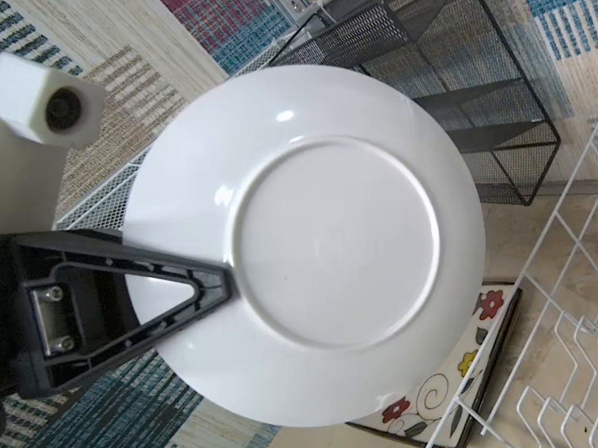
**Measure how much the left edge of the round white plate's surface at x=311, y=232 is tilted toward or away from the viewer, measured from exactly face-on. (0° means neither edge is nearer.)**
6 deg away from the viewer

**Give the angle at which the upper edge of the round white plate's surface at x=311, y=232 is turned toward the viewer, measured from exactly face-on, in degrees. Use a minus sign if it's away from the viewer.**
-1

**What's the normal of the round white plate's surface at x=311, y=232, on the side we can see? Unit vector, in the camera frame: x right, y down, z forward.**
[-0.13, -0.03, -0.99]

